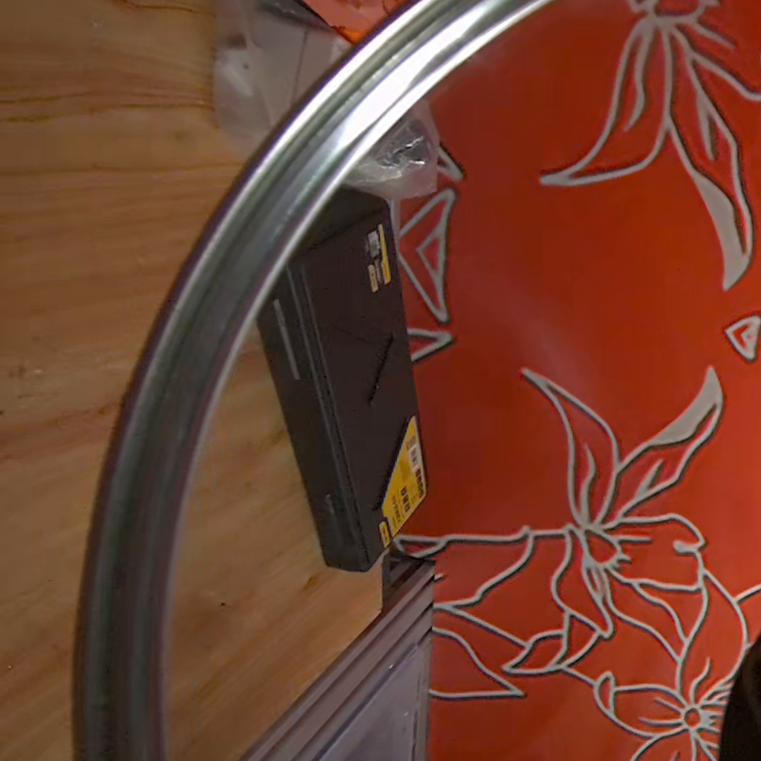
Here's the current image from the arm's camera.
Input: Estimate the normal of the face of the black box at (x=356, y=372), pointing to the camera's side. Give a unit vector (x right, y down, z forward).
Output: (0.86, 0.21, -0.47)
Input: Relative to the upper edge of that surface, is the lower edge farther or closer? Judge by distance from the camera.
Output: farther
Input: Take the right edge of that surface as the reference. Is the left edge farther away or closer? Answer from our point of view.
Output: closer
